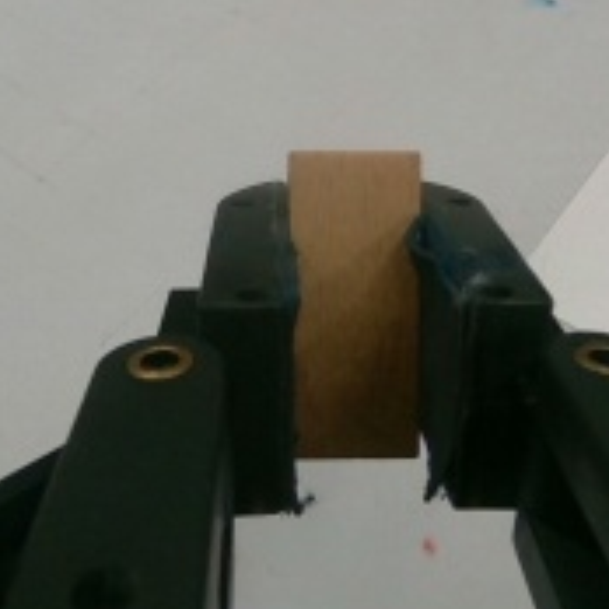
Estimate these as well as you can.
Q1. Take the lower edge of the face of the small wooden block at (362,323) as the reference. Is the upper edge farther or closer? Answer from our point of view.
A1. Closer

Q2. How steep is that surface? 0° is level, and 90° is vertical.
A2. 42°

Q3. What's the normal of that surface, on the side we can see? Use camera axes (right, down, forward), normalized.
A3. [0.03, 0.18, -0.98]

